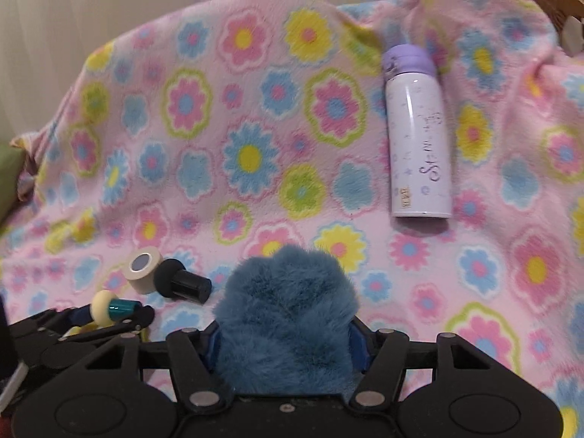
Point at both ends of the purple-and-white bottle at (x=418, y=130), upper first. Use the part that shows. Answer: (x=406, y=44) and (x=421, y=217)
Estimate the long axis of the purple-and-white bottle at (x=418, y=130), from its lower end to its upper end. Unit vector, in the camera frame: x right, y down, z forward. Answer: x=0.03, y=-1.00, z=0.05
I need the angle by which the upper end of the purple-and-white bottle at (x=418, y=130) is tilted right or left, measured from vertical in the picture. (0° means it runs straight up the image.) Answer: Left by 5°
